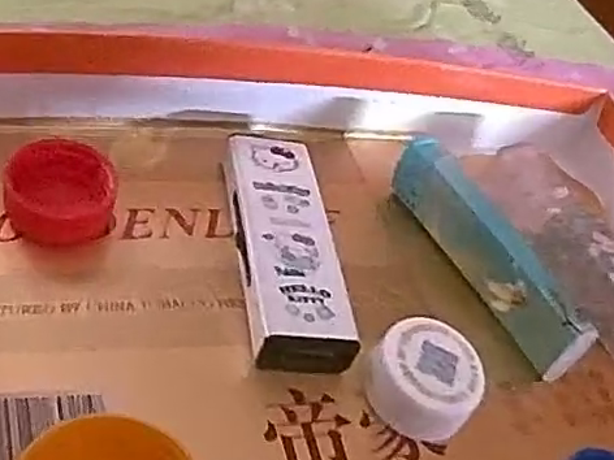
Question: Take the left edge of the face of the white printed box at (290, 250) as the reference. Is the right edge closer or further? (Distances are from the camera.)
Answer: Further

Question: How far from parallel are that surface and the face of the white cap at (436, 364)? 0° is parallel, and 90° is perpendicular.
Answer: 5 degrees

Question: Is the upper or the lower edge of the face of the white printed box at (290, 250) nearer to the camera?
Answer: Lower

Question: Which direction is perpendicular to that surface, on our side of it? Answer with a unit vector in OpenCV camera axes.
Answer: x=0.29, y=-0.71, z=-0.64

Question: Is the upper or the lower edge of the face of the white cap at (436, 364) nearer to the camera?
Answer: Lower

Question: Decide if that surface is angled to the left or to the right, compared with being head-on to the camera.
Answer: Right

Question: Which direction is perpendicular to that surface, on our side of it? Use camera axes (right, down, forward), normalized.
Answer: x=0.33, y=-0.64, z=-0.69

